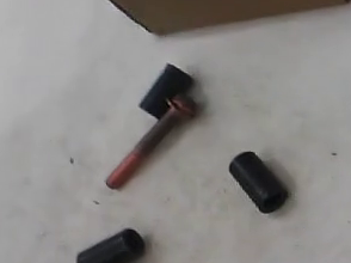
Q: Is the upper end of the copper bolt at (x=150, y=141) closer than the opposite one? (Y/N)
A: Y
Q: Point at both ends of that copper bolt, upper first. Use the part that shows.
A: (x=190, y=97) and (x=110, y=187)
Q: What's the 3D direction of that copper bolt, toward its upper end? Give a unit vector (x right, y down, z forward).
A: x=0.64, y=-0.75, z=-0.15
